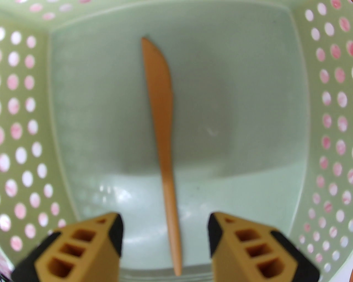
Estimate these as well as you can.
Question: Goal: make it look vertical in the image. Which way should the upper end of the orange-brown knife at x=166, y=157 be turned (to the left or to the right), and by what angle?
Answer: Turn it 6 degrees right

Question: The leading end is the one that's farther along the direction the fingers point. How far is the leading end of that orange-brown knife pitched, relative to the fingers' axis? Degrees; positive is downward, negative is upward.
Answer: -72

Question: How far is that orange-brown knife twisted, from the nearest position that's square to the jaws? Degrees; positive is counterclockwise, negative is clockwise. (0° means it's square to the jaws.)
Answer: 5

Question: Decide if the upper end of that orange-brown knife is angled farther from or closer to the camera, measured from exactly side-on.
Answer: Closer

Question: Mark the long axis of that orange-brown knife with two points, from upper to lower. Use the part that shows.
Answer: x=154, y=35 and x=178, y=275

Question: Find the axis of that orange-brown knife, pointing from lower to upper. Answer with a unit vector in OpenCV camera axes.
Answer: (-0.09, -0.97, -0.21)

